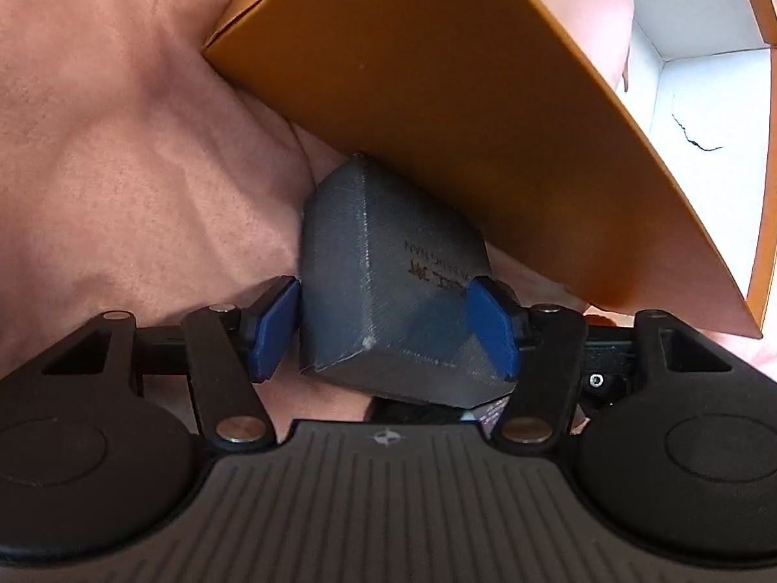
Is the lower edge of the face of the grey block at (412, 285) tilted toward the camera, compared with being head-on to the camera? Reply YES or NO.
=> YES
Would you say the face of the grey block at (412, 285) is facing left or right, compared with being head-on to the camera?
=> right
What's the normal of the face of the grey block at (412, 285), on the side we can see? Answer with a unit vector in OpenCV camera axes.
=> [0.68, -0.34, -0.65]
